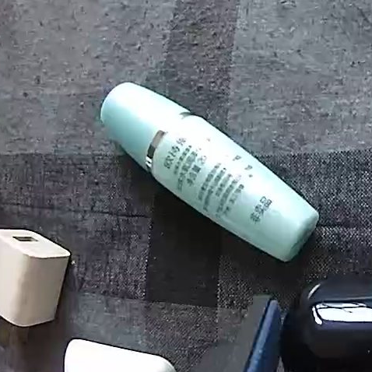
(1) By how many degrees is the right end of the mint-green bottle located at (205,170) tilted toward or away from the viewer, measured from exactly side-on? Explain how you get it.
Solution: Ends: right (306,242); left (107,95)
Axis, left to right (right, down, forward): [0.73, 0.55, -0.41]
Result: toward the viewer by 25 degrees
